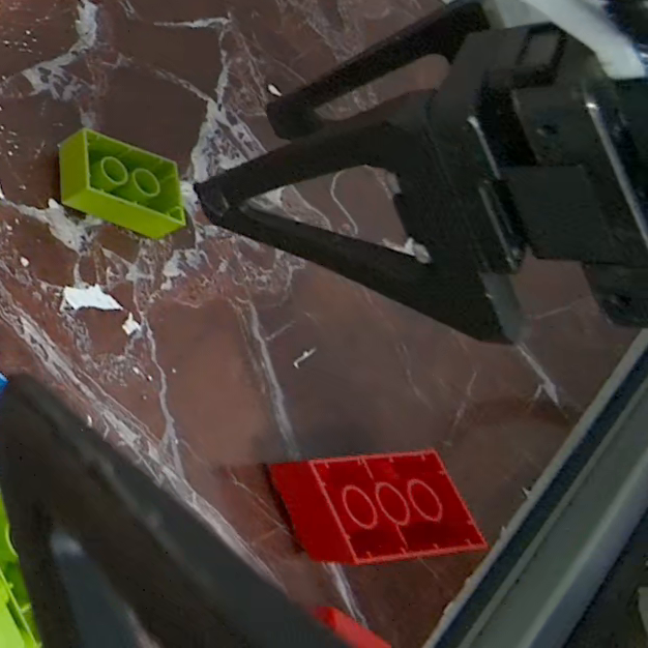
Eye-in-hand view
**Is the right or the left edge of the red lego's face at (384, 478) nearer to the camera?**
Left.

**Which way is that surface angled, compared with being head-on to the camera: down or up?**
Up.

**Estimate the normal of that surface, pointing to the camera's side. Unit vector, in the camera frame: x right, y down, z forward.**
(0.74, -0.23, -0.63)

